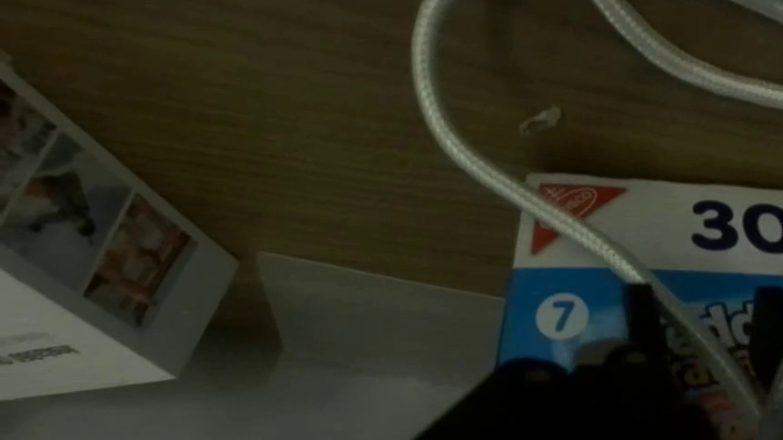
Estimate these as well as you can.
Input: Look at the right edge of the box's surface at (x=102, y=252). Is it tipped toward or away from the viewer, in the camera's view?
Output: Away.
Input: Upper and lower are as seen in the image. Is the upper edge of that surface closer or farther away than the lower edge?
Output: Farther away.
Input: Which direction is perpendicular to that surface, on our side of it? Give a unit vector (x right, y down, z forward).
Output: [0.81, -0.15, -0.57]
